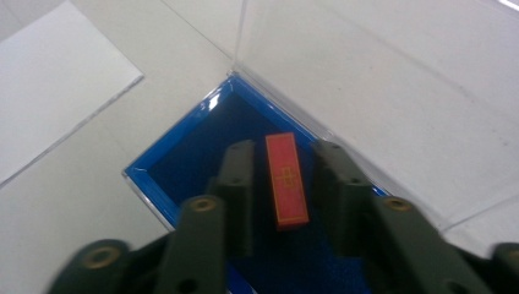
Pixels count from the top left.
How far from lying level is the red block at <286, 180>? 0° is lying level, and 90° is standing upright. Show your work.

Ends: lower <294, 228>; upper <278, 134>
Axis, upper to lower (right, down, forward): [0.11, 0.87, -0.48]
Up: [-0.05, -0.36, -0.93]
Result: 7 degrees

